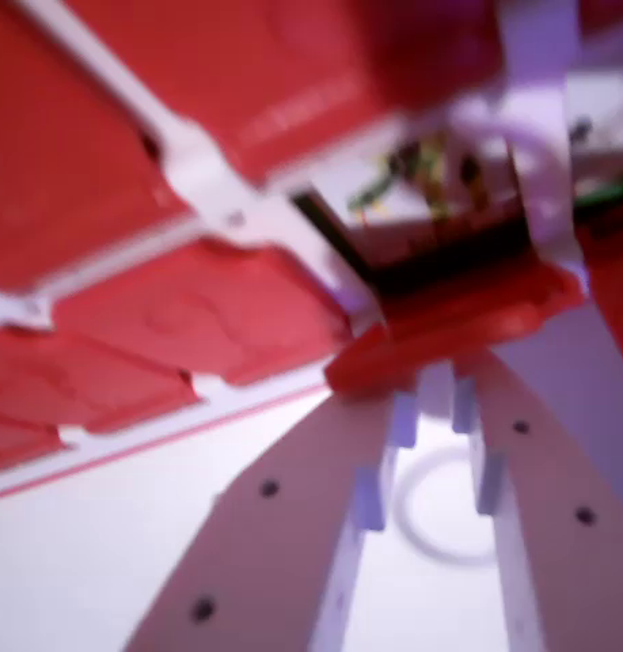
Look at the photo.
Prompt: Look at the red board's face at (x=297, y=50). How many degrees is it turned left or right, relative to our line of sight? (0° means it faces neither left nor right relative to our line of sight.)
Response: 4 degrees right

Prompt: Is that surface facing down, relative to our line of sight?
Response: yes

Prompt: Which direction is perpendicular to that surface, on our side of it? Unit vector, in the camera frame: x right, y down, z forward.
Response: [0.11, 0.85, -0.51]

